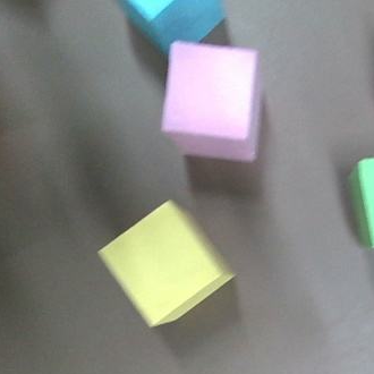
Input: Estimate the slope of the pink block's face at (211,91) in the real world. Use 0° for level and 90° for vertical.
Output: 0°
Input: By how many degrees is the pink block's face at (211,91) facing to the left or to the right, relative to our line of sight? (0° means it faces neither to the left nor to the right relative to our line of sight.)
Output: 11° left
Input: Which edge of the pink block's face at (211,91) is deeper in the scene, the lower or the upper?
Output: upper
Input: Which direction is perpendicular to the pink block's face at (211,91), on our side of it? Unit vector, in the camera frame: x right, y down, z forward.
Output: [-0.23, -0.21, -0.95]
